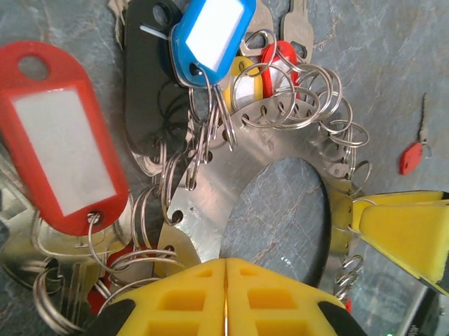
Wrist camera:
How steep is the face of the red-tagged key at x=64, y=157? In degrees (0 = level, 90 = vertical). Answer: 0 deg
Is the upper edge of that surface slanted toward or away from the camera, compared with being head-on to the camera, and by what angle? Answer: toward by 5 deg
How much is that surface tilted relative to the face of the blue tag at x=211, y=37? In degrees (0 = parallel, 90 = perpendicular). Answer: 3 deg
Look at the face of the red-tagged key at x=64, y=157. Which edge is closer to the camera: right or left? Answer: left
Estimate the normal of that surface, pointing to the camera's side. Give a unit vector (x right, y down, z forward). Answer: (0.65, 0.11, -0.75)
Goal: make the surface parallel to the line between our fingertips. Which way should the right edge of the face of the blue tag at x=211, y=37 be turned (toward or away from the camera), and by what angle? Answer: turn it toward the camera by 39 deg
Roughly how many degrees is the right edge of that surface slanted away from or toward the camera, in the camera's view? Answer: away by 37 deg
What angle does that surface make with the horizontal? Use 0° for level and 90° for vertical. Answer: 3 deg
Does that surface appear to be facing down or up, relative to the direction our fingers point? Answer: up
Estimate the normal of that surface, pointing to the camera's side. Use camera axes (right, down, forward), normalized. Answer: (0.61, 0.08, -0.78)
